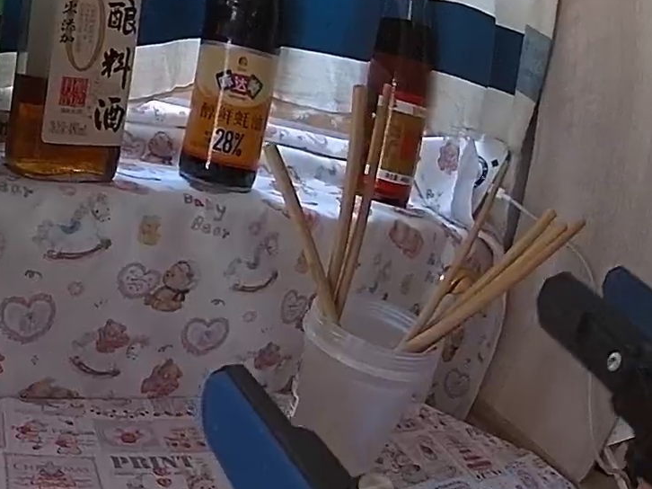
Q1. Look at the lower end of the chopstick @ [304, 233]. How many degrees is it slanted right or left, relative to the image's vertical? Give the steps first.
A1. Ends: lower [334, 324]; upper [267, 143]
Result: 20 degrees right

